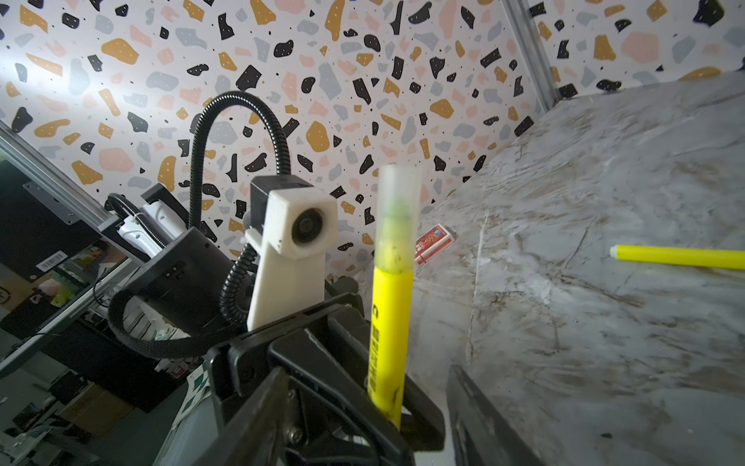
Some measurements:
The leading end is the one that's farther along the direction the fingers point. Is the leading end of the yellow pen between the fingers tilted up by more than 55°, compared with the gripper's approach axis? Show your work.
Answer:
Ends: upper 400,165; lower 383,425
Axis, lower to upper (right, down, forward): x=0.05, y=-0.97, z=-0.22
Fingers: x=-0.03, y=-0.46, z=0.89
Result: yes
